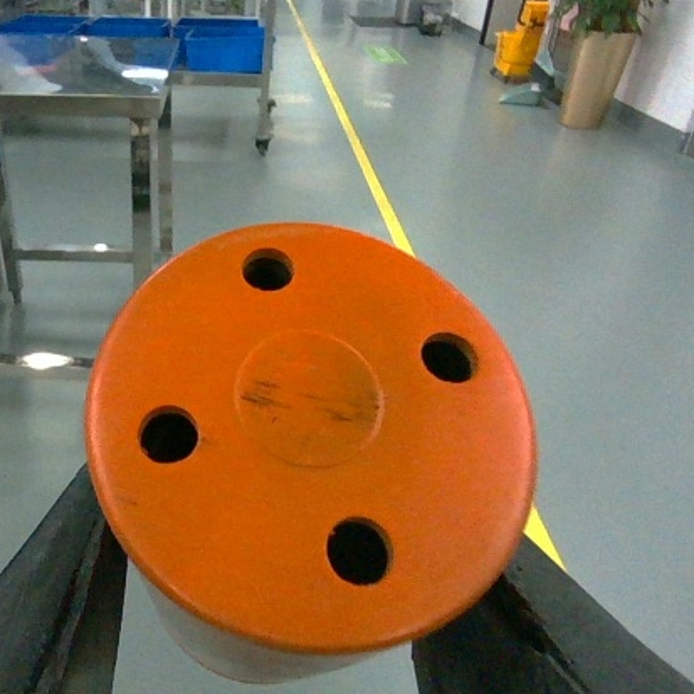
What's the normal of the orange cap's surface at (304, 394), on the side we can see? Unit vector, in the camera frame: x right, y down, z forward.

(0.21, -0.07, -0.97)

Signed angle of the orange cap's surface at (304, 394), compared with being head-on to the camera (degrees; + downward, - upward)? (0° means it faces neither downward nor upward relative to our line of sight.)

0

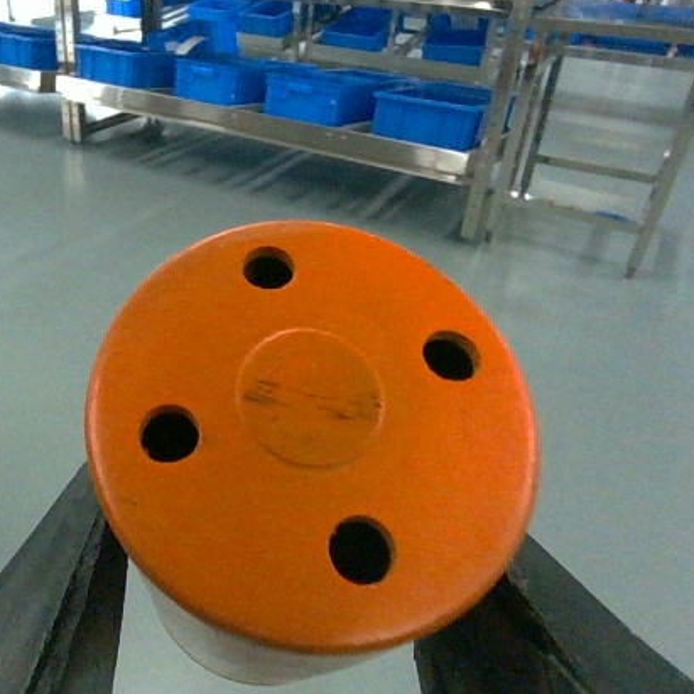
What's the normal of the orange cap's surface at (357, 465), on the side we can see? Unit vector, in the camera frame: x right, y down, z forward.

(0.21, -0.18, -0.96)

